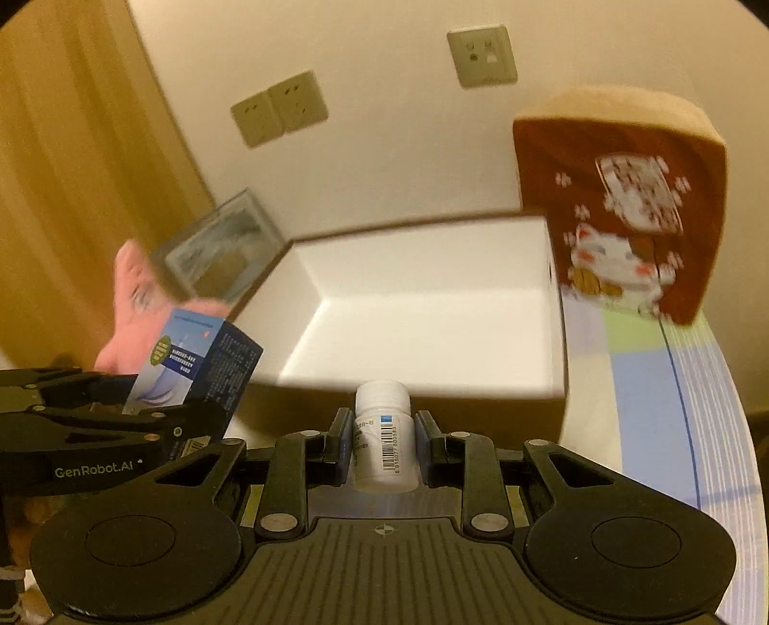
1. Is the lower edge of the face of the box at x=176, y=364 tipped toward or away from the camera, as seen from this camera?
toward the camera
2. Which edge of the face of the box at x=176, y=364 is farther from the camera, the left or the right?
the left edge
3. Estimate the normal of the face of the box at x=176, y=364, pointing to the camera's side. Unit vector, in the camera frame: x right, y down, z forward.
(-0.32, -0.50, -0.81)
